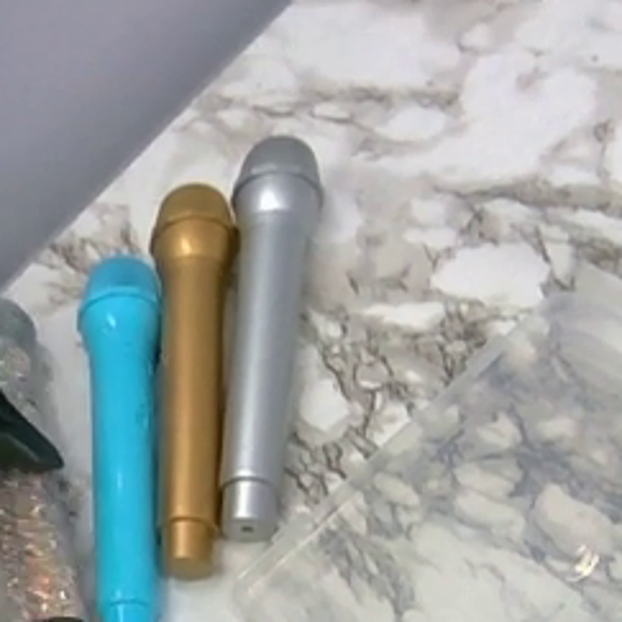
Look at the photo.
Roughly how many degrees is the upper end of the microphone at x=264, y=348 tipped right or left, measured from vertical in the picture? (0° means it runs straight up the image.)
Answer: 5 degrees right
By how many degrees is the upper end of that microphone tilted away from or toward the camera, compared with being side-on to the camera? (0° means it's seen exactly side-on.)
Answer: 36 degrees away
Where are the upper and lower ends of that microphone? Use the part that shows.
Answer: x=283, y=136 and x=247, y=542
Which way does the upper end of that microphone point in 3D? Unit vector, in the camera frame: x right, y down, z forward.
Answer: x=0.03, y=-0.80, z=0.60
